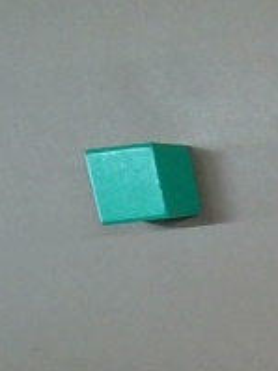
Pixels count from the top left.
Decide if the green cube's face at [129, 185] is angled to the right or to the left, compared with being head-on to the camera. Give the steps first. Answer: Normal (right, down, forward): x=-0.50, y=0.03, z=-0.87
Result: To the left.
